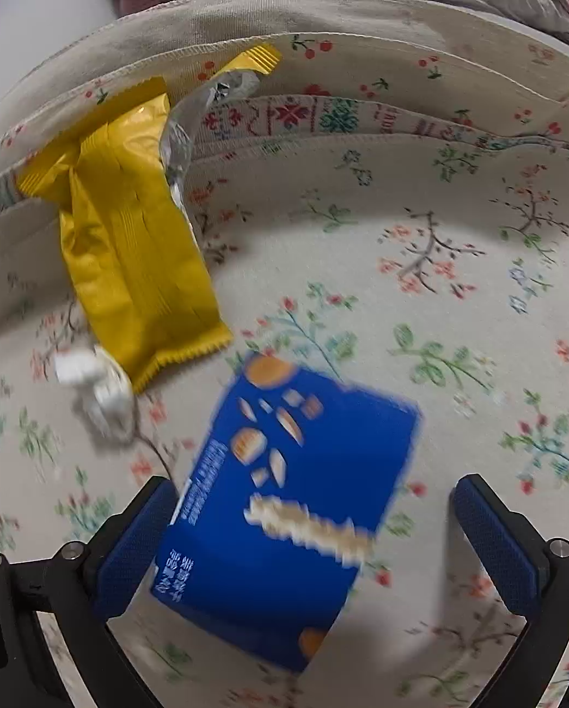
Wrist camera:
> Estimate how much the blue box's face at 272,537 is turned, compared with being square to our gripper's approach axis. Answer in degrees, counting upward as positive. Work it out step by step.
Normal (right, down, forward): (-0.14, -0.39, -0.91)
Fingers: (0.09, -0.17, 0.98)
Result: 33
